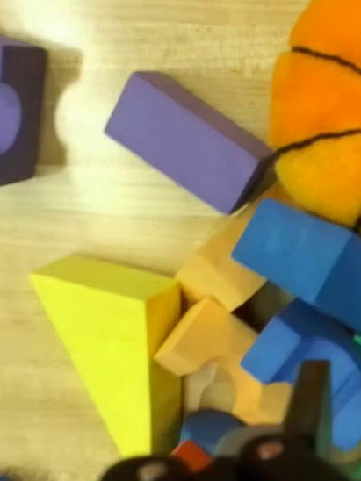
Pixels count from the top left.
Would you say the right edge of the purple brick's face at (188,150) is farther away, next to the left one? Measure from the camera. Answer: No.
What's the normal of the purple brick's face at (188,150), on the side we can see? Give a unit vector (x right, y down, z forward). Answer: [-0.37, 0.22, -0.90]
